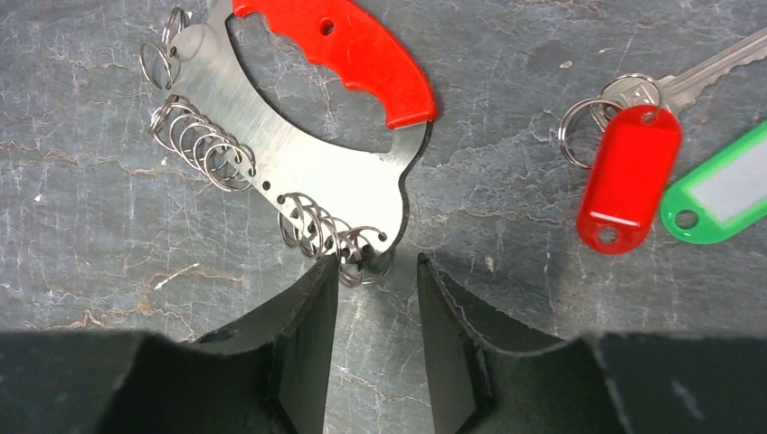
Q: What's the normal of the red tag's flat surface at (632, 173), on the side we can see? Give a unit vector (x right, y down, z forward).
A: x=-0.32, y=0.07, z=-0.94
